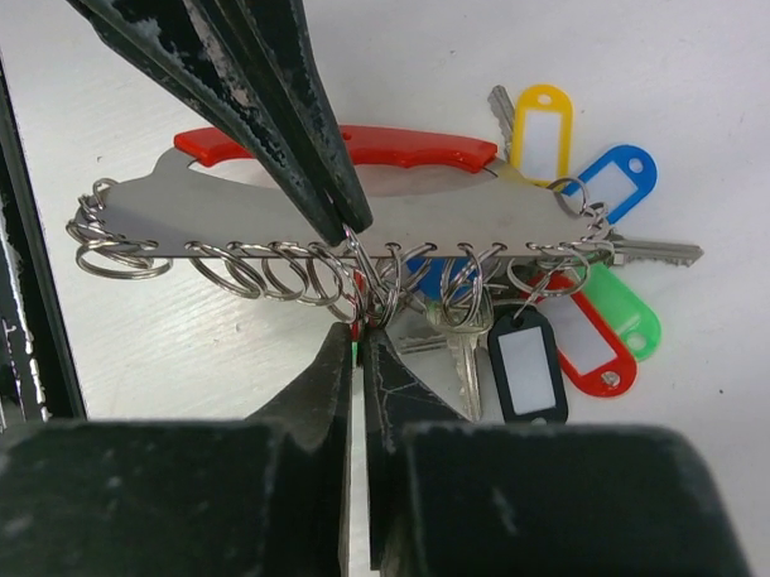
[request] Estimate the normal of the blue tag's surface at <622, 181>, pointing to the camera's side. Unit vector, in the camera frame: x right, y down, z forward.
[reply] (-0.08, -0.16, -0.98)
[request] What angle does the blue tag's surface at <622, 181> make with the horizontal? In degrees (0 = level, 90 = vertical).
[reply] 1°
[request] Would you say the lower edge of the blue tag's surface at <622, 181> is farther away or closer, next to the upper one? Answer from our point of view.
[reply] closer
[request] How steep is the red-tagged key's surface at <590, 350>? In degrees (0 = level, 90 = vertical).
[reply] 1°
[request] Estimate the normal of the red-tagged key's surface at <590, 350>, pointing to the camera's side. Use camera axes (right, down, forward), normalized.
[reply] (-0.10, -0.16, -0.98)
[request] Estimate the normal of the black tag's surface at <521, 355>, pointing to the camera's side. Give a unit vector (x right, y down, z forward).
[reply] (0.00, 0.07, -1.00)
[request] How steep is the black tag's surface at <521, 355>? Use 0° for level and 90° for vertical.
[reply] 14°
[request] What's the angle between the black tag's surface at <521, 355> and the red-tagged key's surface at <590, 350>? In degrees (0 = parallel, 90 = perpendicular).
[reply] 14°
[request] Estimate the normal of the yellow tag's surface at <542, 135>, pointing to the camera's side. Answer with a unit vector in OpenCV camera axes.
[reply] (-0.07, -0.17, -0.98)
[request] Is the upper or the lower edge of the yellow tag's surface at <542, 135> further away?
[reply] upper
